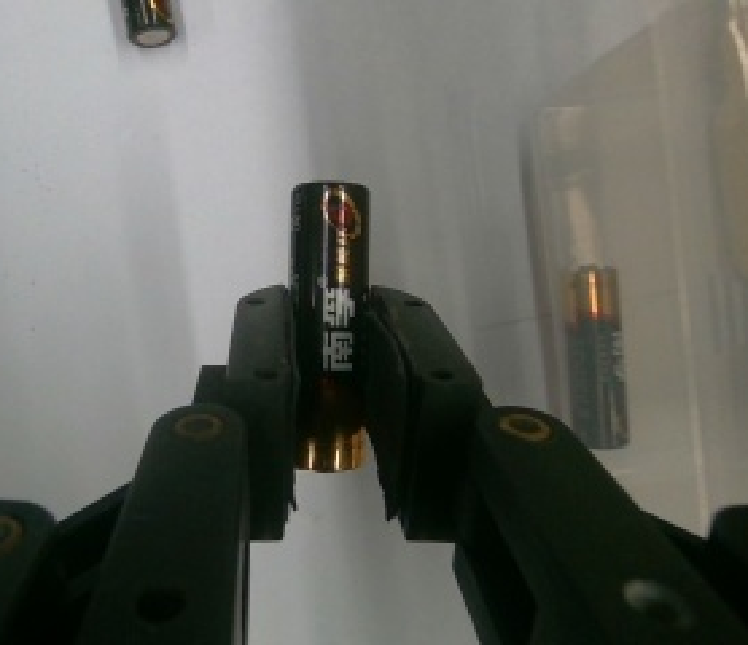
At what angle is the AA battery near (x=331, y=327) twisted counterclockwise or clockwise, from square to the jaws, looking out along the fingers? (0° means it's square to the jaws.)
0 deg
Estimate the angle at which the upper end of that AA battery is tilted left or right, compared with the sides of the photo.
1 deg right
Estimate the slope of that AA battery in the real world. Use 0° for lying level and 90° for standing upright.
1 deg
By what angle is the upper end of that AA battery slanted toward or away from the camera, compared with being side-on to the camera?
4 deg toward the camera
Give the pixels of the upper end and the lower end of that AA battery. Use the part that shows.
(x=332, y=183) and (x=329, y=471)
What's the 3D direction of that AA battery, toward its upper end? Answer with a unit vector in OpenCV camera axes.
x=0.02, y=-1.00, z=-0.06
